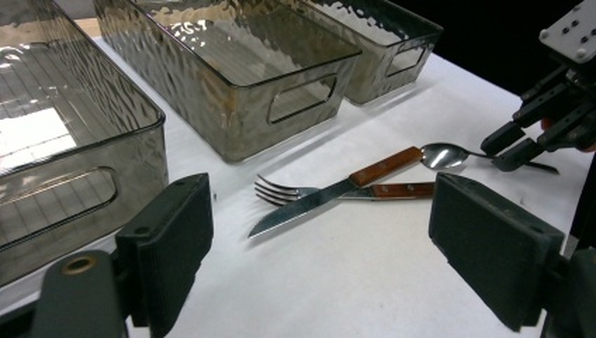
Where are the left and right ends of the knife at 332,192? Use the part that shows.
247,232 and 420,150
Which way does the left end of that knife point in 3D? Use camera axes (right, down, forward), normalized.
x=-0.81, y=0.31, z=-0.50
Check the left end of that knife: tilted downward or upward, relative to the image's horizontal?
Down
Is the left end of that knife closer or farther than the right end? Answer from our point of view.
Closer
